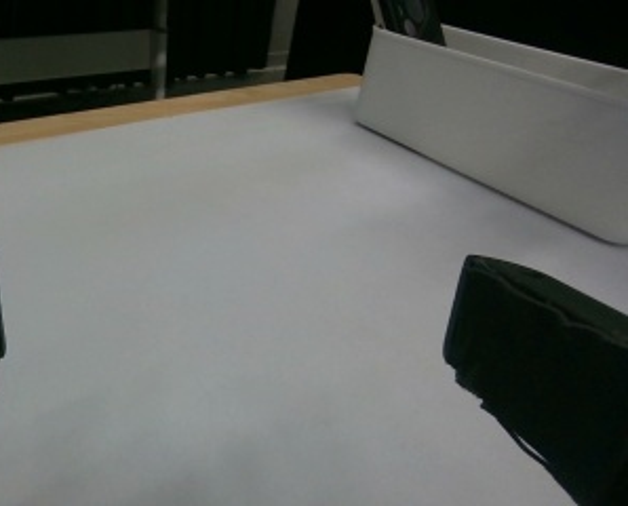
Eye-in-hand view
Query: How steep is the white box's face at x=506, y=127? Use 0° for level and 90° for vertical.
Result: 87°
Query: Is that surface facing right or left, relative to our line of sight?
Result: Left
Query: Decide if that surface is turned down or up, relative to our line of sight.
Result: Down
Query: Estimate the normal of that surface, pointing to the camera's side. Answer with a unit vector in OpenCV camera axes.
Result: x=-0.70, y=0.32, z=-0.63
